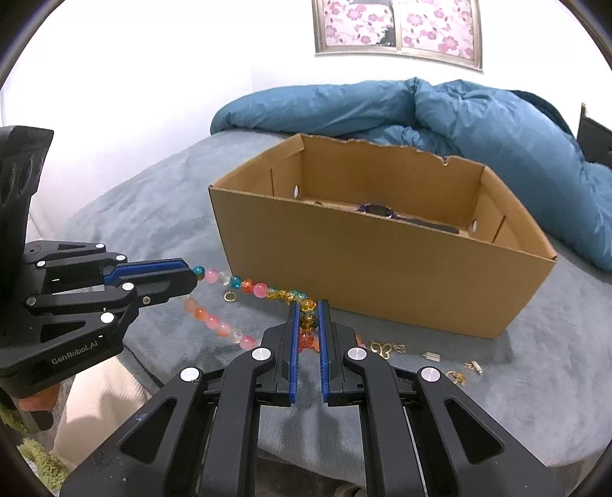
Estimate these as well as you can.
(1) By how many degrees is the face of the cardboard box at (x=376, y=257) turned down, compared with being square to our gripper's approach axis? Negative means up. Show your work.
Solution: Normal (right, down, forward): x=-0.35, y=0.63, z=-0.69
Fingers: x=0.02, y=-0.24, z=0.97
Result: 28
